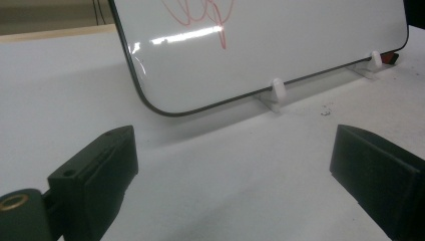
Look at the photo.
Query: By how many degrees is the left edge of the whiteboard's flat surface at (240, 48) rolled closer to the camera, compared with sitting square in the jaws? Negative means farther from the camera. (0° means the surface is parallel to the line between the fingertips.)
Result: 23
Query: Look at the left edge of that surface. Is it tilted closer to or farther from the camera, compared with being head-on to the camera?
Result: closer to the camera
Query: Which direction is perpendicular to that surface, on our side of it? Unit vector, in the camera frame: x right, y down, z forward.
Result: [0.39, 0.00, -0.92]
